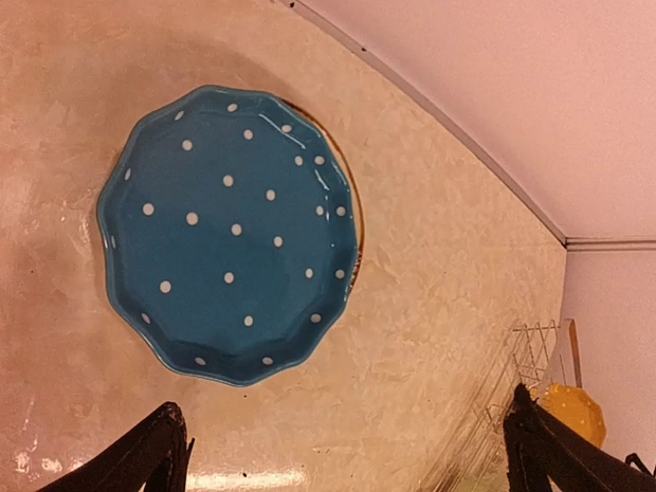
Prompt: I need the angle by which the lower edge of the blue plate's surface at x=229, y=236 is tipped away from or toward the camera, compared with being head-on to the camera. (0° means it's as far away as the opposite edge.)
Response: 2° toward the camera.

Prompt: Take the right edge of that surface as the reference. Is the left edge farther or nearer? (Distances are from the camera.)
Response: Nearer.

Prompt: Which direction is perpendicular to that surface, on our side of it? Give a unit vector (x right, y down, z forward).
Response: x=0.70, y=-0.02, z=-0.71

